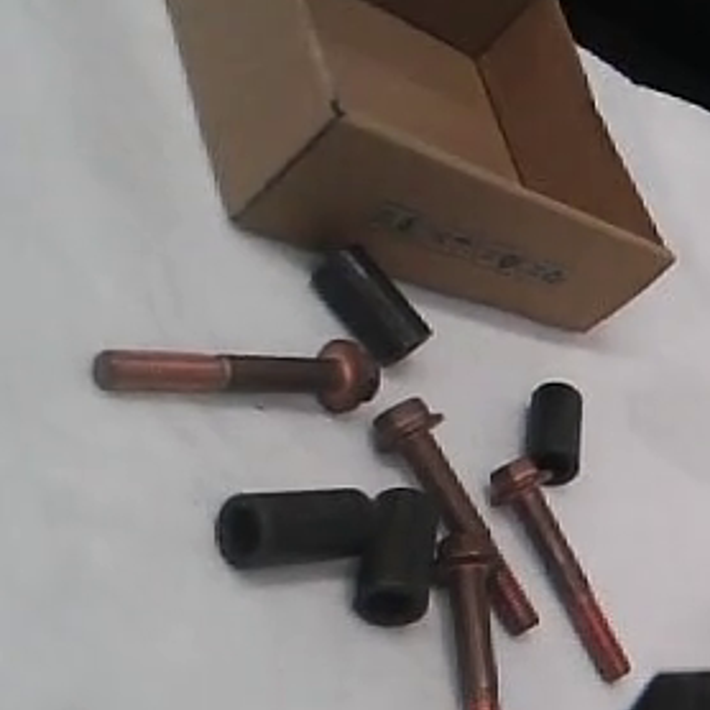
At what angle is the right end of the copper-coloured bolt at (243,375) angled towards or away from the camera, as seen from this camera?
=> Away by 38°.
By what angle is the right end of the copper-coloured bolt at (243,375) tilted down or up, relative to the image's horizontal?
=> Down by 1°.
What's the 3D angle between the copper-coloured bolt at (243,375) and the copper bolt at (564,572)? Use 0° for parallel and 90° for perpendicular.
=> 81°.
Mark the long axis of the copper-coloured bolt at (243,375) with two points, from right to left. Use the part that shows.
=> (379,378) and (95,371)
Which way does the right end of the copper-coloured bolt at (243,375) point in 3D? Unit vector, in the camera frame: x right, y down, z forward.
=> [0.74, 0.03, 0.67]
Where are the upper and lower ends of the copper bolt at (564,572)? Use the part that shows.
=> (509,466) and (619,678)
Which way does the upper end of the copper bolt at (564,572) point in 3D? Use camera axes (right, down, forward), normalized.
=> [-0.41, -0.87, 0.26]
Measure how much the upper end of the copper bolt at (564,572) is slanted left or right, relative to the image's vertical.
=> Left by 27°.
